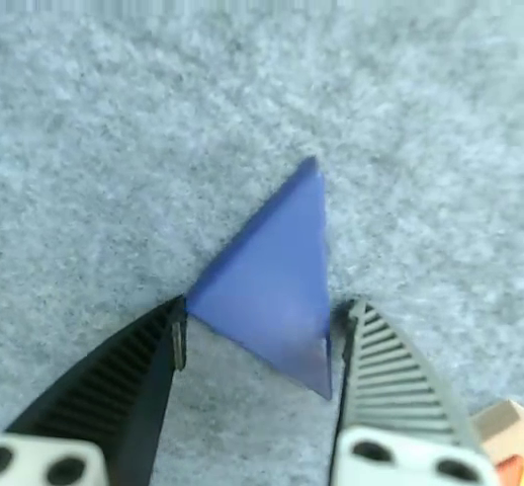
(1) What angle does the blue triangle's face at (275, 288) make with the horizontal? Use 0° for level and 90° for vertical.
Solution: 5°
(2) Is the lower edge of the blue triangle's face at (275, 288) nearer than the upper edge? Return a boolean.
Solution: false
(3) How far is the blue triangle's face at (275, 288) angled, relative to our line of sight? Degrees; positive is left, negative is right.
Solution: -2
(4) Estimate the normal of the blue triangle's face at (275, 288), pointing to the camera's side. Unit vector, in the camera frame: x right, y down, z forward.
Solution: [0.00, 0.44, -0.90]
